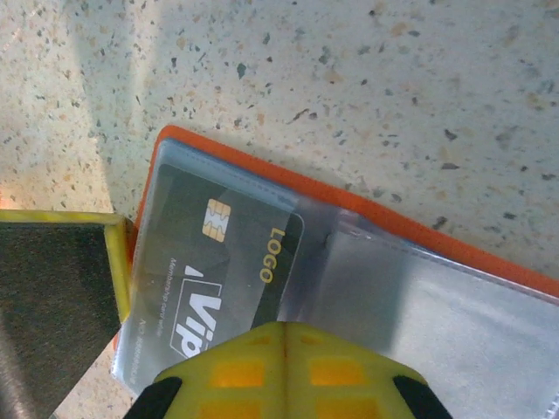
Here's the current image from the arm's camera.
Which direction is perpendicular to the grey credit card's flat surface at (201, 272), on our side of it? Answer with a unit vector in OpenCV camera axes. [-0.45, 0.06, -0.89]
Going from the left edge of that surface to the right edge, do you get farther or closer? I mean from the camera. Closer.
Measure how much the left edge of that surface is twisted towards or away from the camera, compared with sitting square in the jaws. Away by 26°.
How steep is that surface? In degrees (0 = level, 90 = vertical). 2°.
